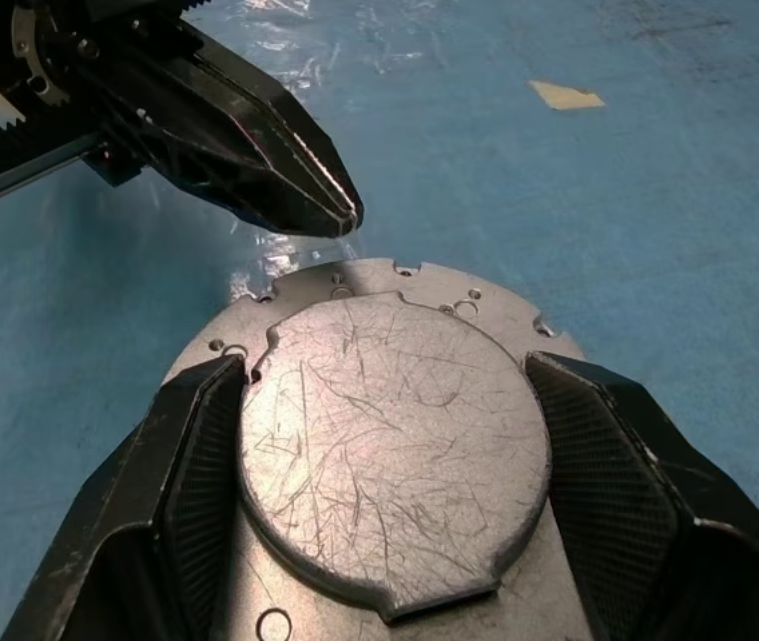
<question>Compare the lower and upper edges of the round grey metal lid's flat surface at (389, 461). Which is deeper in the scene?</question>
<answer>upper</answer>
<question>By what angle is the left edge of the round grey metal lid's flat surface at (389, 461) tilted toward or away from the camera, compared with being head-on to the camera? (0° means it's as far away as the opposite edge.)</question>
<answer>4 degrees toward</answer>
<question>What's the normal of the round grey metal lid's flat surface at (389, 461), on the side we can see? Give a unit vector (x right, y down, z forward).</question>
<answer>[0.05, -0.66, -0.75]</answer>
